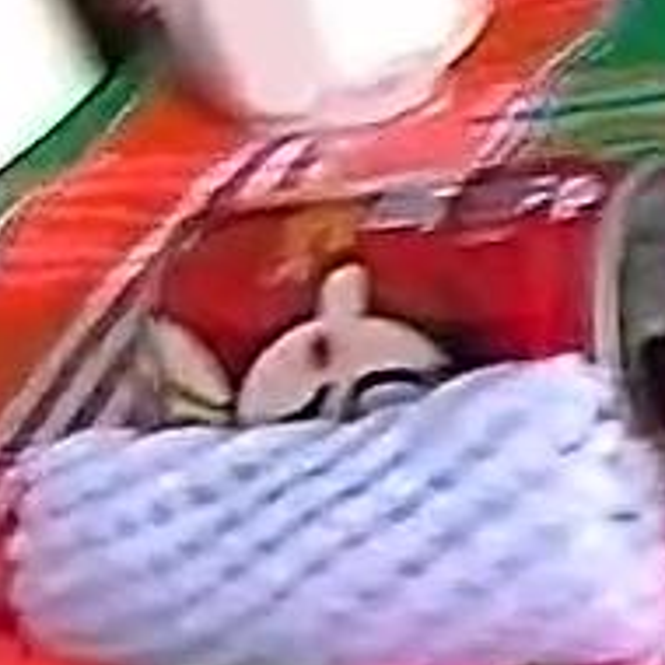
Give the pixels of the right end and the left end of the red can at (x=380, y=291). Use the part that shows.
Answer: (x=633, y=247) and (x=130, y=340)
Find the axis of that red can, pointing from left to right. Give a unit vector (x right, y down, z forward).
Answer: x=0.83, y=-0.13, z=-0.55
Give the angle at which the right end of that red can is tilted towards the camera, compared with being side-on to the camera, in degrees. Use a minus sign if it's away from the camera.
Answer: 32
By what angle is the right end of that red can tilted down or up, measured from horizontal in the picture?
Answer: 10° up
